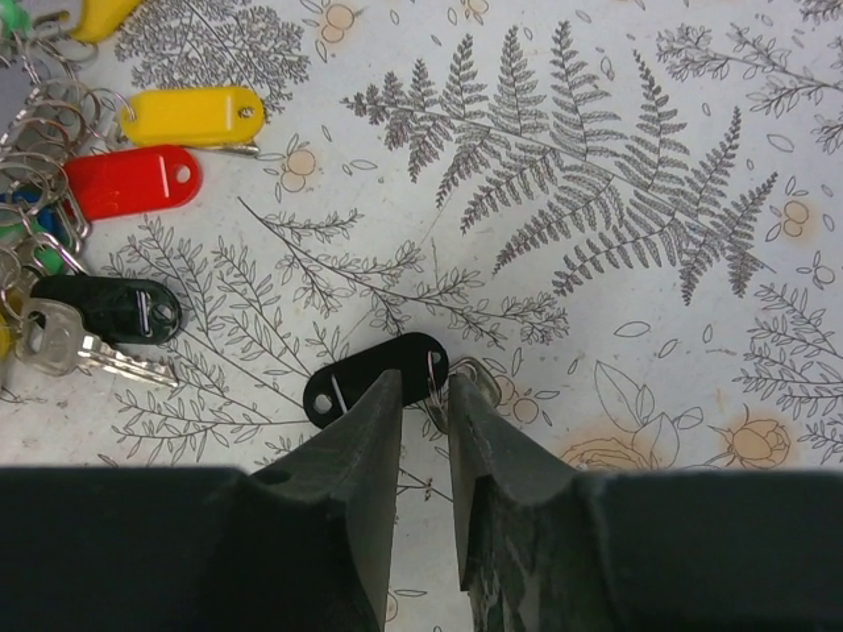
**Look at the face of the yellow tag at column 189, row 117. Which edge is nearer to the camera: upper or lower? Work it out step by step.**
Normal (right, down, forward): [0.07, -0.23, -0.97]
Result: the lower edge

